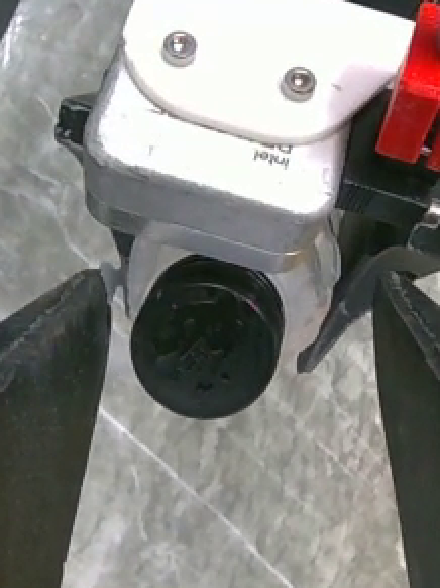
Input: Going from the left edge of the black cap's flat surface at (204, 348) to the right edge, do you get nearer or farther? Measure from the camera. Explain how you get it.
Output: Normal (right, down, forward): x=-0.12, y=0.39, z=-0.91
Result: nearer
